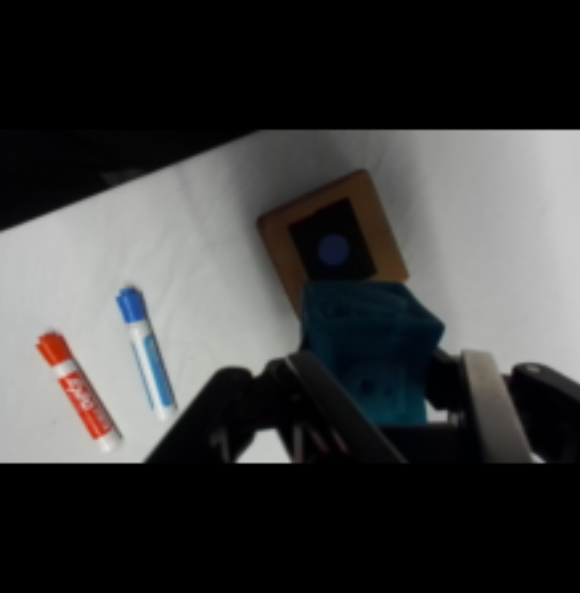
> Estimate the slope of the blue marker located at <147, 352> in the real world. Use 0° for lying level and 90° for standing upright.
0°
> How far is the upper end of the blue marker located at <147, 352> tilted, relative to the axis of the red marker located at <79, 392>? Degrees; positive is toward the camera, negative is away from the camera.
8
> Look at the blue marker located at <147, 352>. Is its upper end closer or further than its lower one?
closer
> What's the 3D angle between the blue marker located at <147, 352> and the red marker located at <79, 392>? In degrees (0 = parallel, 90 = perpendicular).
13°
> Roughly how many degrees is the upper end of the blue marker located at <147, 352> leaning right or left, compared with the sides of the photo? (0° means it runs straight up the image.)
left by 17°
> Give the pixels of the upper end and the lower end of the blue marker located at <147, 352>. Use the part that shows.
<126, 287> and <167, 418>
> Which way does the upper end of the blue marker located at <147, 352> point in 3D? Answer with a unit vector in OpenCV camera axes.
x=-0.21, y=-0.97, z=-0.15
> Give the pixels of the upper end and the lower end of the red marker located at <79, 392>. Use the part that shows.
<44, 334> and <113, 447>
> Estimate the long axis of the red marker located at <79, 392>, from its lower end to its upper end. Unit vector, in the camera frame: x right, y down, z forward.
x=-0.43, y=-0.90, z=-0.11
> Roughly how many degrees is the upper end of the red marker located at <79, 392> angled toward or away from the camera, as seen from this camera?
toward by 5°
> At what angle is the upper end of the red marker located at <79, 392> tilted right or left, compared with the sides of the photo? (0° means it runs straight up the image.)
left by 31°
